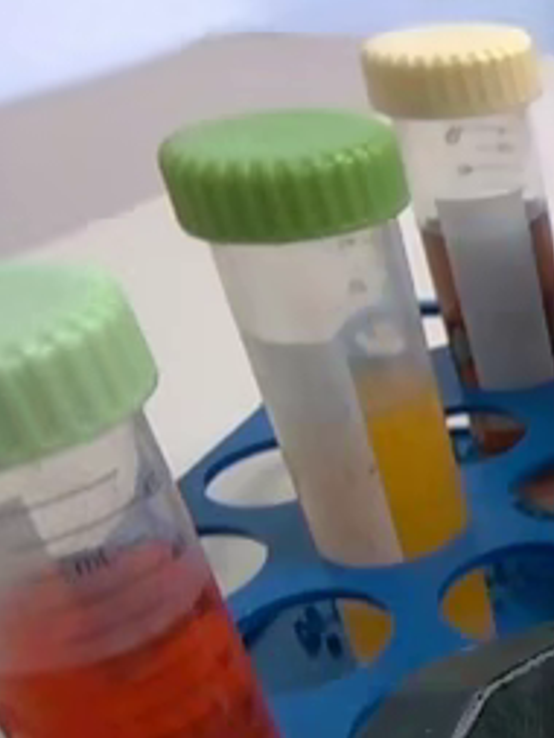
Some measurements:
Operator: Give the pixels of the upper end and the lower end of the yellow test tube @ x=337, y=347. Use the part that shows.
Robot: x=270, y=111 and x=398, y=562
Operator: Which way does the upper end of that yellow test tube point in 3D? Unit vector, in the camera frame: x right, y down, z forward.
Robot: [-0.23, -0.86, -0.45]
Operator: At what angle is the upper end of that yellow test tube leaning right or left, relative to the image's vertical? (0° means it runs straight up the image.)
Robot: left by 16°
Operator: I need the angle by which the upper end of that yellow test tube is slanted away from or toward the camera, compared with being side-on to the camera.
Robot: toward by 27°
